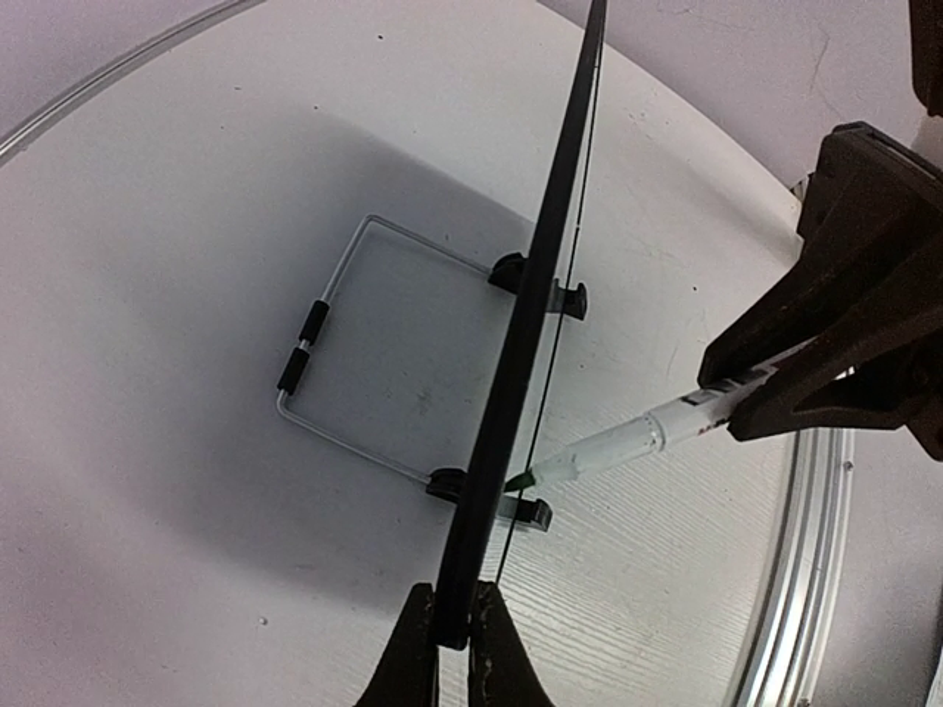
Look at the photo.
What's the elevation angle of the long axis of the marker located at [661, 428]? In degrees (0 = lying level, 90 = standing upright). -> 25°
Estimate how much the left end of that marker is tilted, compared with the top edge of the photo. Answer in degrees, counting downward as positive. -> 25
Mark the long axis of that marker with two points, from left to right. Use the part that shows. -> [506, 495] and [810, 350]
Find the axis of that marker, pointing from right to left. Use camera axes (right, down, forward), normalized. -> [-0.93, 0.36, -0.04]
